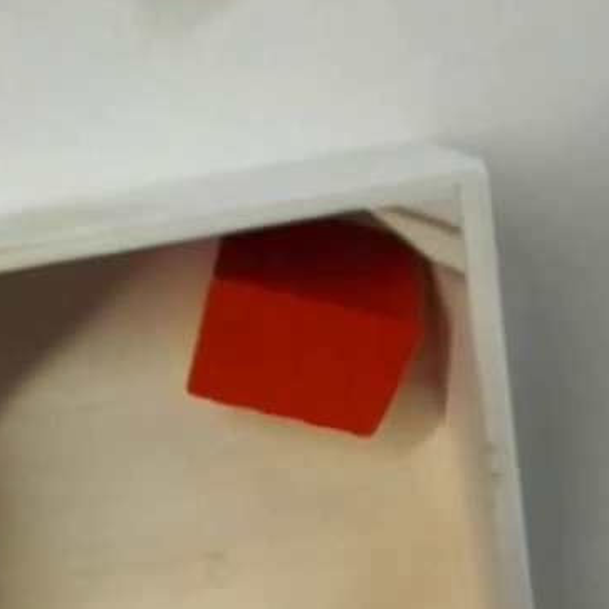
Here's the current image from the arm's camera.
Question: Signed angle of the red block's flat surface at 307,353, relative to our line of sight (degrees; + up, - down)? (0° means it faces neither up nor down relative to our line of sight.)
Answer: -36

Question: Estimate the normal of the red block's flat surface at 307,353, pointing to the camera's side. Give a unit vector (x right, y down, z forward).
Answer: [-0.09, 0.56, -0.82]

